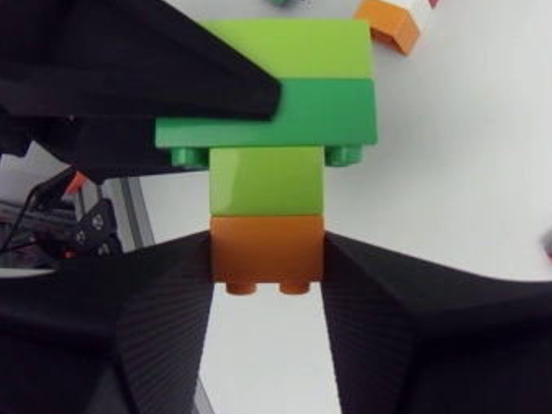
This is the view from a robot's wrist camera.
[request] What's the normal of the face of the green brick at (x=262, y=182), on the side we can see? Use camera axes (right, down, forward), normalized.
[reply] x=-0.02, y=0.09, z=-1.00
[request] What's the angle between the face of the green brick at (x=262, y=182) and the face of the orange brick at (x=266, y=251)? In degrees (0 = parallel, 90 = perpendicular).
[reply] 5°
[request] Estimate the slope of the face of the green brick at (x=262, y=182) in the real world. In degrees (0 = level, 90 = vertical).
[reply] 34°
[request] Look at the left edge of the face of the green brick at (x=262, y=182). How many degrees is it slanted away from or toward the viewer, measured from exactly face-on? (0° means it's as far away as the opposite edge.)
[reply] 3° away
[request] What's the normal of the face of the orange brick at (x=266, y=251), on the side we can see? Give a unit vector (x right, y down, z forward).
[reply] x=-0.03, y=0.17, z=-0.98
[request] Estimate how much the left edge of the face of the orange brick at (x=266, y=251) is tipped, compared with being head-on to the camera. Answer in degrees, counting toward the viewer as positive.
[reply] -4
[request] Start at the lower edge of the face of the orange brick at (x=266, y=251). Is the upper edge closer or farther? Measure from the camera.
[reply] closer
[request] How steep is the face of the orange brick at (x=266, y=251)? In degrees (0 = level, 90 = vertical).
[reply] 34°
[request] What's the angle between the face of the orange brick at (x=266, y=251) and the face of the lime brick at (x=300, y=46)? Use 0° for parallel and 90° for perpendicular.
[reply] 7°
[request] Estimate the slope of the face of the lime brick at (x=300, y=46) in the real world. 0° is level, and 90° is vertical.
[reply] 35°
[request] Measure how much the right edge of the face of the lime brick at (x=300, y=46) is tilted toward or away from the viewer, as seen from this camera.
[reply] 4° away
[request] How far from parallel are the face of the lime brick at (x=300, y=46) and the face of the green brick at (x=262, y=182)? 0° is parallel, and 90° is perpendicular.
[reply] 2°
